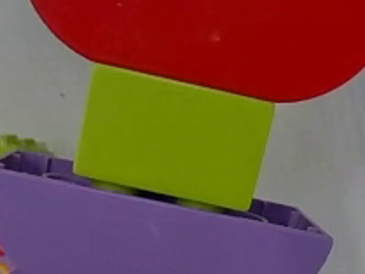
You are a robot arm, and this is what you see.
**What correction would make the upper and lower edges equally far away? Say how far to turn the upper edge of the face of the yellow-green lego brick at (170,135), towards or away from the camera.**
turn it away from the camera by 5°

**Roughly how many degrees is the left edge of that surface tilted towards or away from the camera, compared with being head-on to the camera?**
towards by 1°

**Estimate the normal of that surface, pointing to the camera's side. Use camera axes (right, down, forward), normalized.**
[0.03, 0.10, -1.00]

